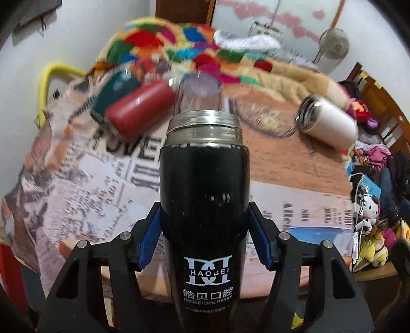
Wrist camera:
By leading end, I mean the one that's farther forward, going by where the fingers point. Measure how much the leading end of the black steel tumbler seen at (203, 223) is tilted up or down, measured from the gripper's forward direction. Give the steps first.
Ends: upper (206, 110); lower (200, 332)
Axis, lower to upper (right, down, forward): [0.03, -1.00, 0.08]
Fingers: [-0.01, -0.27, 0.96]
Result: 70 deg up.
